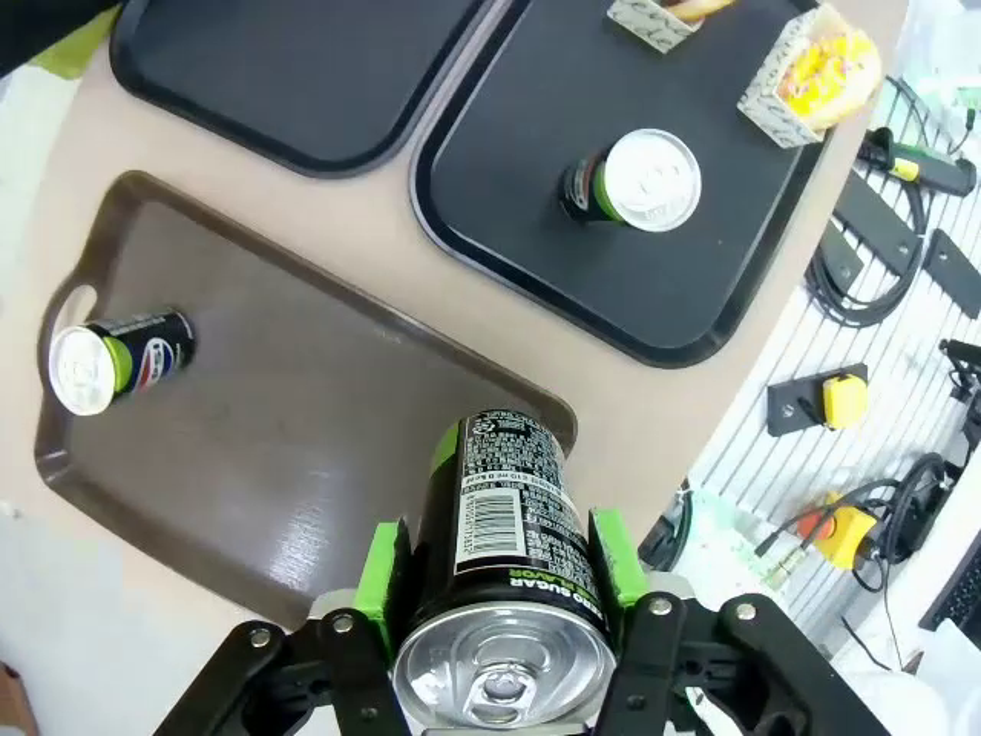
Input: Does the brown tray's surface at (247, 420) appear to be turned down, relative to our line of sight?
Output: yes
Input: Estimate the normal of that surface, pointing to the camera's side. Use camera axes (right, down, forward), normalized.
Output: (0.08, 0.25, -0.96)
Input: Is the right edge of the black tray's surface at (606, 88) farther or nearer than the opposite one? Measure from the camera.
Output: farther
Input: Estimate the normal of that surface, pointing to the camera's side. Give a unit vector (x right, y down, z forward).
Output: (0.08, 0.25, -0.97)
